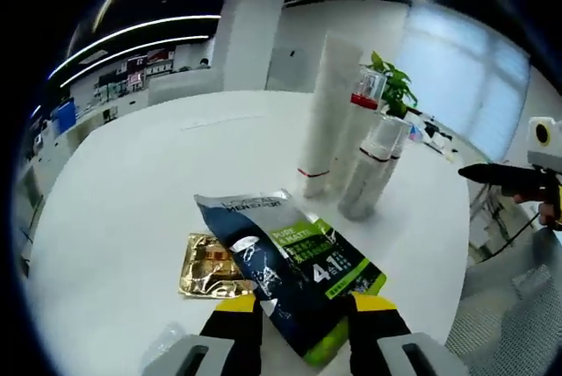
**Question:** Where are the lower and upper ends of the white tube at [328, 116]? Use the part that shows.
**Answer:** [306, 197] and [348, 38]

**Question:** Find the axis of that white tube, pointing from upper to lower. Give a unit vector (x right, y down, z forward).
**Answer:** x=-0.13, y=0.82, z=0.56

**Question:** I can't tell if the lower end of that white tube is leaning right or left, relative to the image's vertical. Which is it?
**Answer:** left

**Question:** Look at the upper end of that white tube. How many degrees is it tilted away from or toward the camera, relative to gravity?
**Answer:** away by 2°

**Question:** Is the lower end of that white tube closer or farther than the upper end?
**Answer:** farther

